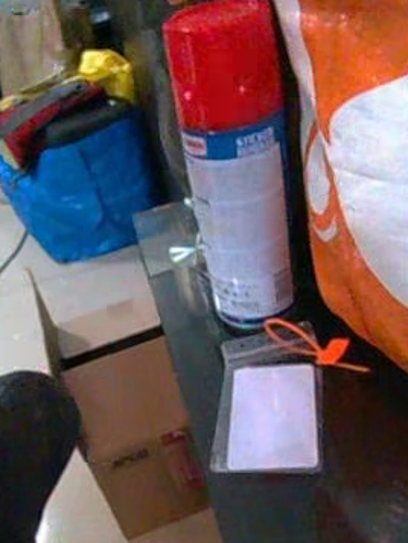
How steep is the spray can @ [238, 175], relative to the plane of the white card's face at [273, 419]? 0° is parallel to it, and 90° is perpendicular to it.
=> 86 degrees.
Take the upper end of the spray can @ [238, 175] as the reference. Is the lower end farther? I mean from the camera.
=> Yes.
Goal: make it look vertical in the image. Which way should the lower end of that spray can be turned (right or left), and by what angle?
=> Turn it 6 degrees left.
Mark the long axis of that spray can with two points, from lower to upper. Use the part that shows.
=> [254, 327] and [219, 0]
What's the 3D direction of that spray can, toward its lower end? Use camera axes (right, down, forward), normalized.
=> x=0.13, y=0.83, z=0.55
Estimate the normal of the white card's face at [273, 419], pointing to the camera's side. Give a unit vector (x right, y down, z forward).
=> x=-0.18, y=-0.79, z=-0.59
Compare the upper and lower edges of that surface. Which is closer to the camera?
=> Lower.
